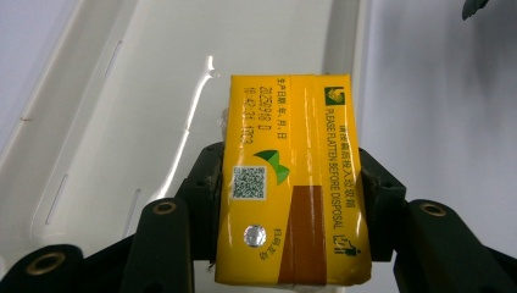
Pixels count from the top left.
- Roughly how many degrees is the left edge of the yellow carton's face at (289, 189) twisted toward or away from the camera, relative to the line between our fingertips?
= 1 degree away
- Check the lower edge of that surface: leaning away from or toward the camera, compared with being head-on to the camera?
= toward
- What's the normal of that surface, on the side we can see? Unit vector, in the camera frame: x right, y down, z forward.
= [-0.02, -0.36, -0.93]
